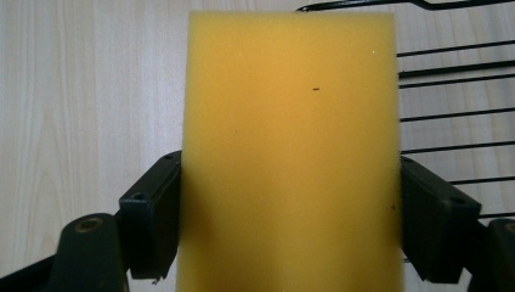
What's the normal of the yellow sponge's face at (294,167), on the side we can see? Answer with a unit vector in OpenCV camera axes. (0.00, -0.08, -1.00)
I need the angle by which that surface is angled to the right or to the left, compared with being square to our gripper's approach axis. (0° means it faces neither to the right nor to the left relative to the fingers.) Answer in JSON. {"direction": "left", "degrees": 1}
